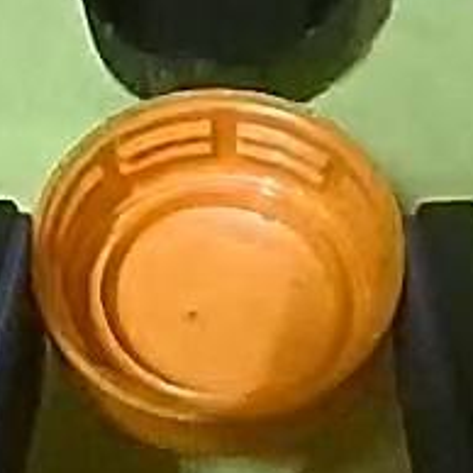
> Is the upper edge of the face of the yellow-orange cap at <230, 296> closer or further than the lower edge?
Further.
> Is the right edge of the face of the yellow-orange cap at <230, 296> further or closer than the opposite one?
Closer.
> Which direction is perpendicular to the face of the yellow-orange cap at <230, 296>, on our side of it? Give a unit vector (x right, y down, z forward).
[-0.16, -0.49, -0.86]
